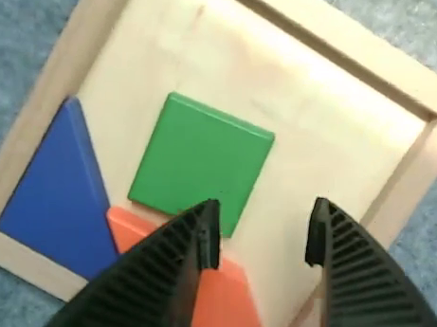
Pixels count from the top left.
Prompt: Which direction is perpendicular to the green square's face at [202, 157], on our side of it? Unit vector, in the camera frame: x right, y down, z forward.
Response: (-0.09, 0.24, -0.97)

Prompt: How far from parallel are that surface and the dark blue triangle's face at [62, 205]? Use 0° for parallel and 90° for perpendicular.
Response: 1°

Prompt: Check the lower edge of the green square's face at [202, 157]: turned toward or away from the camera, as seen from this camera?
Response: Away

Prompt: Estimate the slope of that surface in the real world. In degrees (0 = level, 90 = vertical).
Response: 6°

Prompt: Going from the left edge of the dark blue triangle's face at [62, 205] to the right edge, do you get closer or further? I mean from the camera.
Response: Closer

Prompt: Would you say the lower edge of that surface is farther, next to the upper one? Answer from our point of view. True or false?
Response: True

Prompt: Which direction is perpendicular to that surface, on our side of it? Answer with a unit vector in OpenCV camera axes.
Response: (-0.08, 0.22, -0.97)

